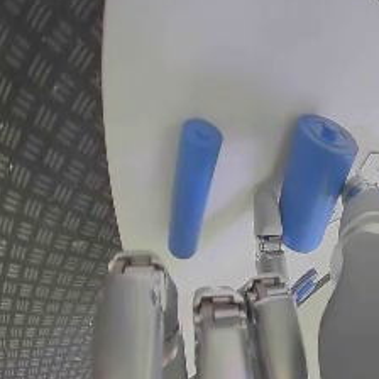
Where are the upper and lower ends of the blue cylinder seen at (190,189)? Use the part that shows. (206,121) and (179,258)
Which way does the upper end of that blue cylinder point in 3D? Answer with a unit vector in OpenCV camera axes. x=0.19, y=-0.79, z=-0.58
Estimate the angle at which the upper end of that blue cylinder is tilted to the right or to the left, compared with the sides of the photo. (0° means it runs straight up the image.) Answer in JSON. {"direction": "right", "degrees": 11}
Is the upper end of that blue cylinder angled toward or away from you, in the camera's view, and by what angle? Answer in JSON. {"direction": "toward", "degrees": 38}
